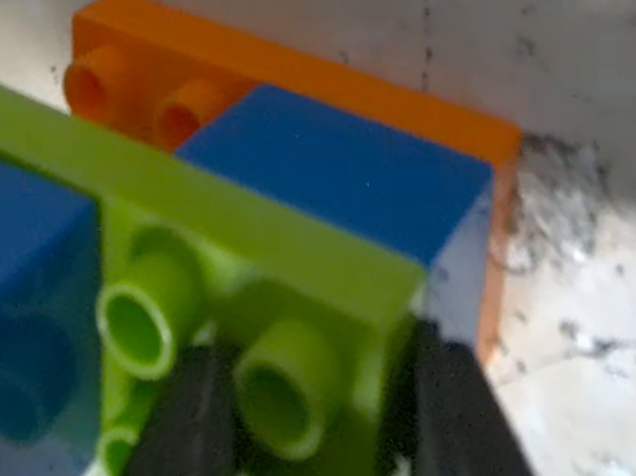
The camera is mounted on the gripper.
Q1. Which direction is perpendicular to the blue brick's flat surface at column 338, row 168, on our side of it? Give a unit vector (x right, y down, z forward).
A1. x=0.06, y=-0.79, z=-0.61

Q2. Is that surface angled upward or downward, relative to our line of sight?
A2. upward

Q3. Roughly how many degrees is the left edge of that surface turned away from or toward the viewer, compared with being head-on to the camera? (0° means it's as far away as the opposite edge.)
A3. 7° toward the viewer

